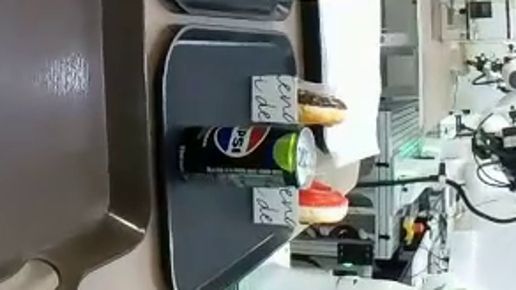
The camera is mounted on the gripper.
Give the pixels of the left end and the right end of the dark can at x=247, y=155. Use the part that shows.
x=180, y=149 and x=315, y=162
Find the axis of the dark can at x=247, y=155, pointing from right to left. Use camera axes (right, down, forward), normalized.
(-0.91, -0.08, 0.41)
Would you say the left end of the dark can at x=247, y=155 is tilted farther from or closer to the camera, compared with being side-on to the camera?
Farther from the camera.
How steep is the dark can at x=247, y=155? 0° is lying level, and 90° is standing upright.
87 deg.
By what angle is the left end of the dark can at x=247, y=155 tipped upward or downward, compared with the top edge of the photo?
Upward by 5 deg.
